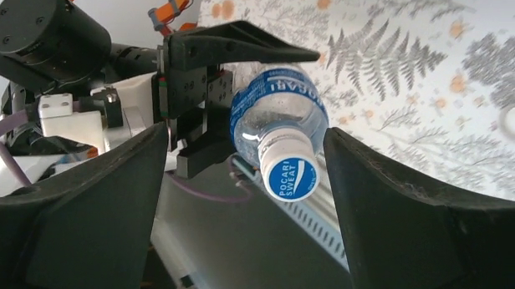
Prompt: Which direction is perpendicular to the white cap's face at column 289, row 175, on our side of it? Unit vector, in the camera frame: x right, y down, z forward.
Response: (0.04, 0.43, -0.90)

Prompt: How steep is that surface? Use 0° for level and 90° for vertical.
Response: 52 degrees

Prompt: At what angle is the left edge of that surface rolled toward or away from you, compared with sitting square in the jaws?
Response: toward me by 1 degree

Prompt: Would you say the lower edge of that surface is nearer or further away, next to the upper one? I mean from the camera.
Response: further away

